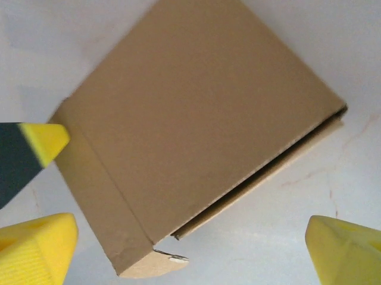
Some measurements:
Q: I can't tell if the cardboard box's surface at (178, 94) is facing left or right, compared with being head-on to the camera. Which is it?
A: Left
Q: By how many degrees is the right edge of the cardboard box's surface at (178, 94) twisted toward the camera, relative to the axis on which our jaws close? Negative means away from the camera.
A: 19
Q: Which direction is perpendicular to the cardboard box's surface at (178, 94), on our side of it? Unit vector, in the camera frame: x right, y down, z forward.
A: [-0.32, -0.03, -0.95]
